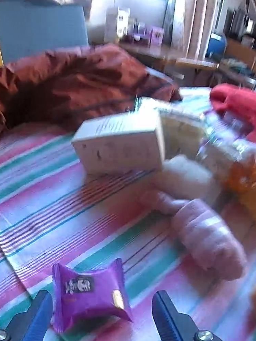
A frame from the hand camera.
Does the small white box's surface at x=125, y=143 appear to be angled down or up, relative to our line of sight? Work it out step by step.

Normal (right, down, forward): [-0.05, 0.61, -0.79]
Result: down

